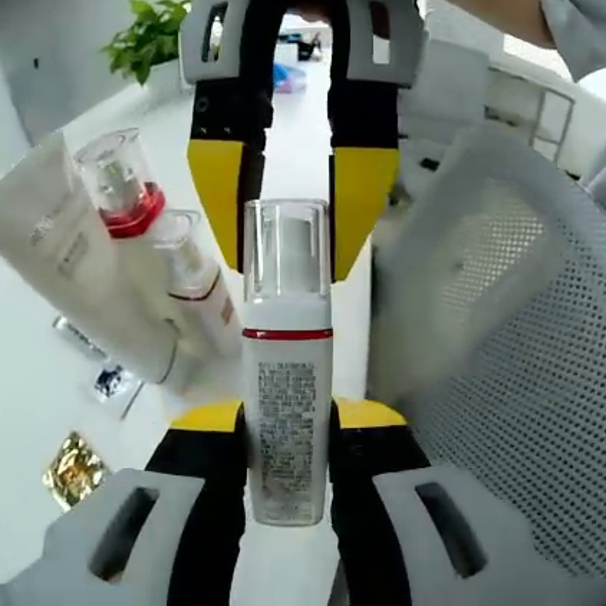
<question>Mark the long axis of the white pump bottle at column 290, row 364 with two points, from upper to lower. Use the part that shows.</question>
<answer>column 286, row 198 and column 291, row 526</answer>
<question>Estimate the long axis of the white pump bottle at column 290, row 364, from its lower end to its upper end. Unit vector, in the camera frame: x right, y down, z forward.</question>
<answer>(-0.02, -1.00, -0.06)</answer>
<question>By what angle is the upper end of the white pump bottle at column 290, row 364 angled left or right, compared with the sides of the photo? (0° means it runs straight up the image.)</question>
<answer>1° left</answer>
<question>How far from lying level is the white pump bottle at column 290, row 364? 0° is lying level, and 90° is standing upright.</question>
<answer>39°</answer>
